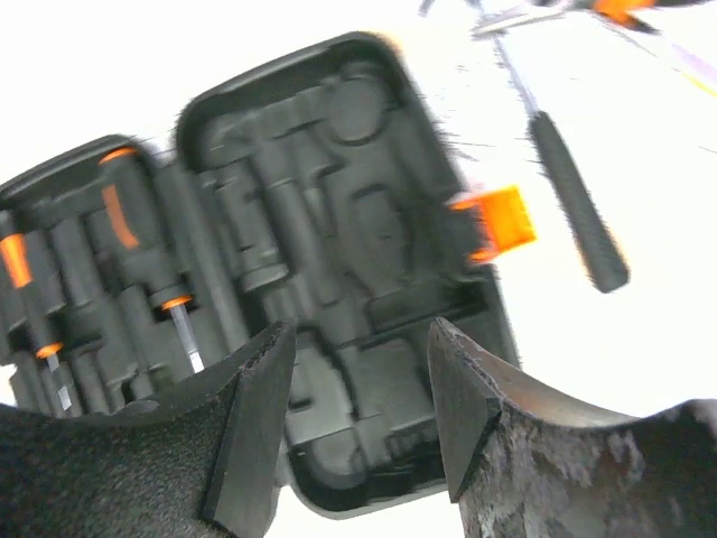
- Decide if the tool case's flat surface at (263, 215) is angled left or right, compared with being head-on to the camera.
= left
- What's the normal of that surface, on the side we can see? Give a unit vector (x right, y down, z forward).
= (-0.13, -0.03, -0.99)
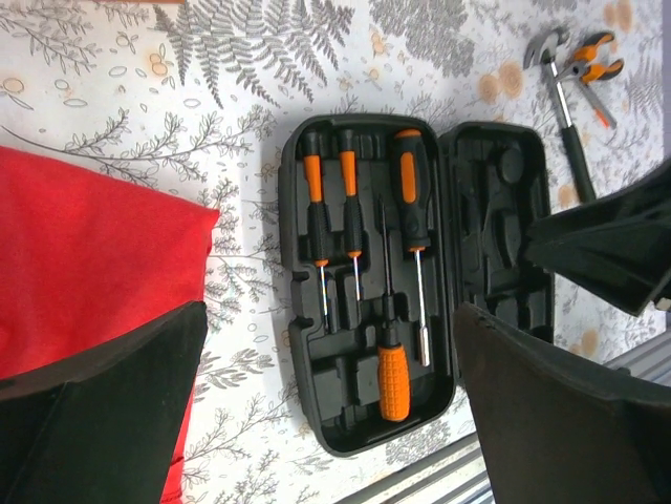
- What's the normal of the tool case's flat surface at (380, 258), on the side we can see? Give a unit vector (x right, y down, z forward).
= (0.54, 0.02, -0.84)
